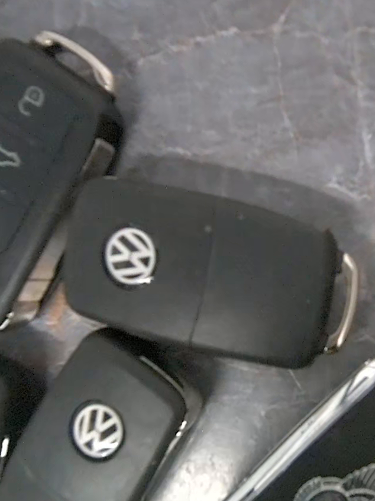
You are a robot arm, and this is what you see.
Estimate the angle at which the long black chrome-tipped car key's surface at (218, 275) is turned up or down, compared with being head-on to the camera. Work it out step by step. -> Normal (right, down, forward): [-0.36, -0.07, -0.93]
Result: 1° up
